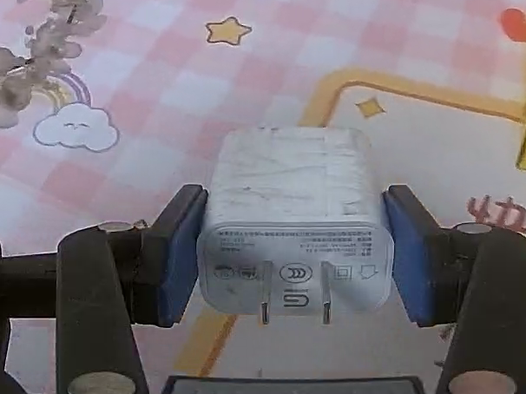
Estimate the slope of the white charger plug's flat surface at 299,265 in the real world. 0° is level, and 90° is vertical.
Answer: 64°
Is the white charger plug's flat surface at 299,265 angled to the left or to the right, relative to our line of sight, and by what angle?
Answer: 1° left
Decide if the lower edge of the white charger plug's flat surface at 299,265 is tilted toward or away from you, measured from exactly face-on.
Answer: away
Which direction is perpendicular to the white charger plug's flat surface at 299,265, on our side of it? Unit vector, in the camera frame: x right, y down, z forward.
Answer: (-0.06, 0.45, -0.89)
